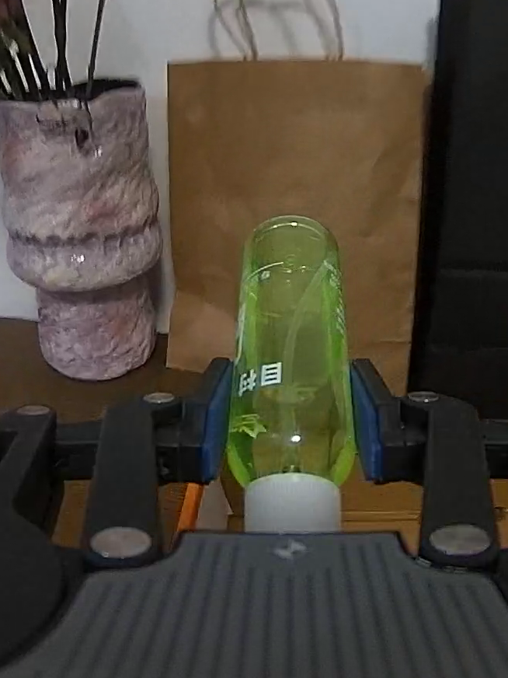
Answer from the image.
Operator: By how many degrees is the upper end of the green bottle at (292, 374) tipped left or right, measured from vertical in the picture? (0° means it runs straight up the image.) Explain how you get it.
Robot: Ends: upper (292, 215); lower (292, 532)
Result: 0°.
